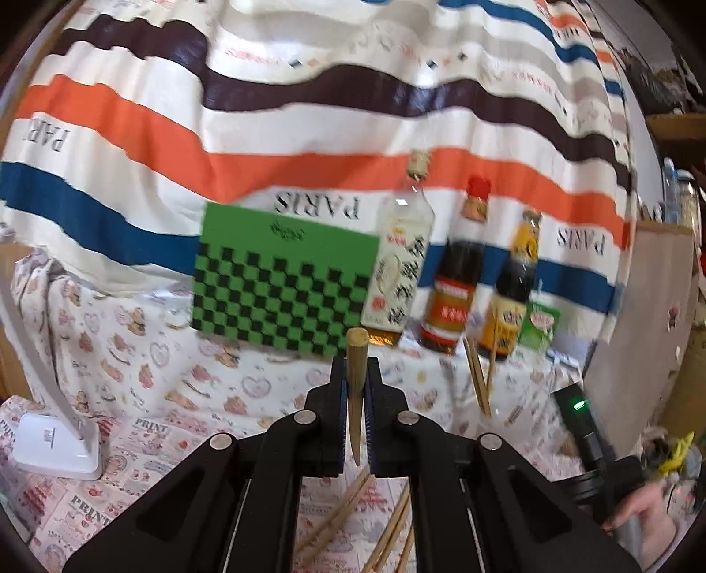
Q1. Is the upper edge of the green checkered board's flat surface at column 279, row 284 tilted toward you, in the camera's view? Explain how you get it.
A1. Normal (right, down, forward): (0.16, 0.25, -0.96)
Result: Yes.

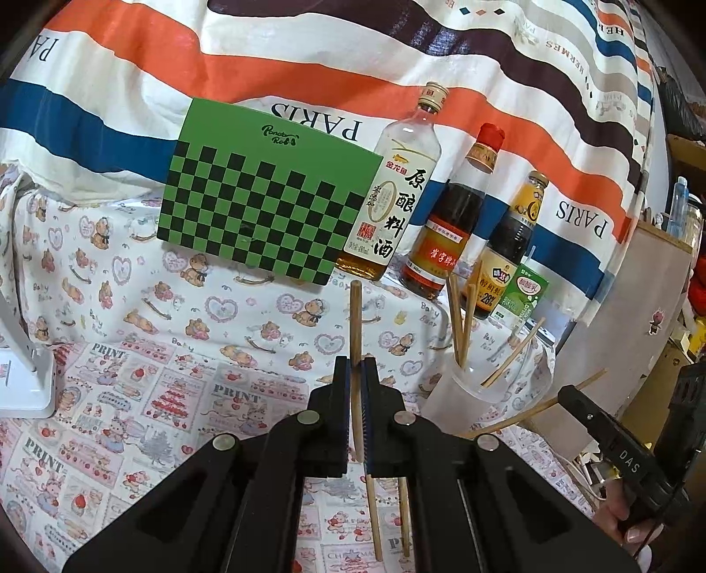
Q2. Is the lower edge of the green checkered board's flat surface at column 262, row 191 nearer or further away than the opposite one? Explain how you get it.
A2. Normal (right, down, forward): (0.20, 0.48, -0.85)
Result: Further away.

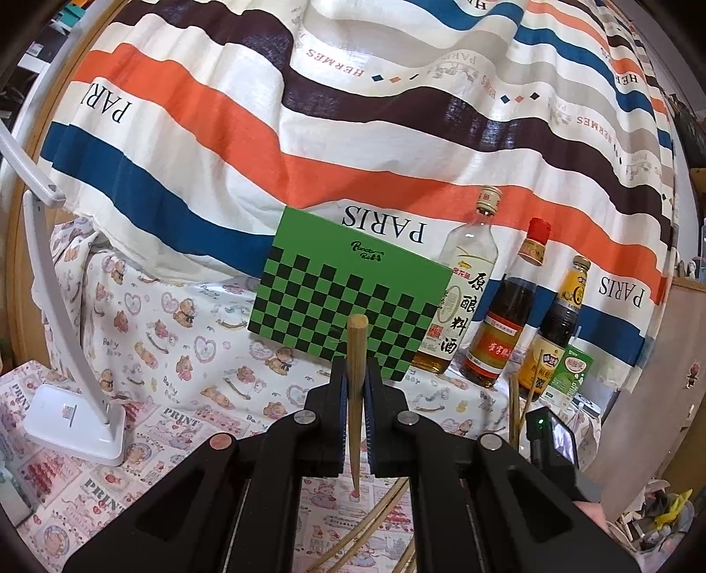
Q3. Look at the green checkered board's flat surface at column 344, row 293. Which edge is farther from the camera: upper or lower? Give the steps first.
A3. Normal (right, down, forward): (0.02, 0.21, -0.98)
Result: The lower edge.

